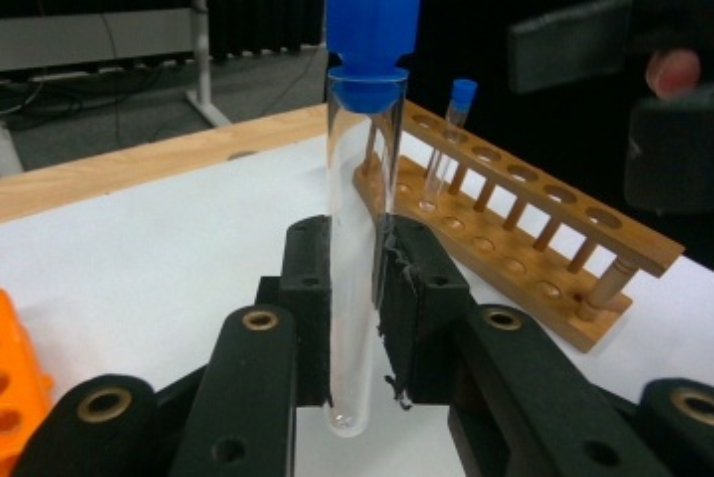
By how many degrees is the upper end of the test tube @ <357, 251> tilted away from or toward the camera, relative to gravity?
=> Away from the camera by 9°.
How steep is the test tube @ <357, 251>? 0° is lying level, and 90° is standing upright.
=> 77°.
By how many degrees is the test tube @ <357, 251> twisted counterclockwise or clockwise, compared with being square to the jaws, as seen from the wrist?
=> 0°.
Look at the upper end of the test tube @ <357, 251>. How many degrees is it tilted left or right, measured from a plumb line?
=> Left by 10°.
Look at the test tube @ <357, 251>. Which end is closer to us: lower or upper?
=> The upper end.
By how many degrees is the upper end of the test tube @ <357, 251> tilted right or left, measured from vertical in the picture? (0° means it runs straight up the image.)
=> Right by 3°.
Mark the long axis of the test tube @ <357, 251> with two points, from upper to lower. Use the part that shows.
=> <366, 69> and <347, 436>
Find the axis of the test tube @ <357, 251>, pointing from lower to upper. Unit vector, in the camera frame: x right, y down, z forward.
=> (0.04, -0.87, -0.49)
